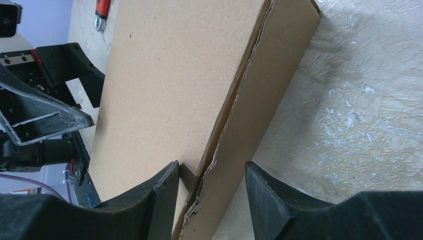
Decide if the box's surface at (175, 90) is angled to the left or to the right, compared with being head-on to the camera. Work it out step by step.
Normal (right, down, forward): [-0.71, -0.01, -0.71]
Result: To the left.
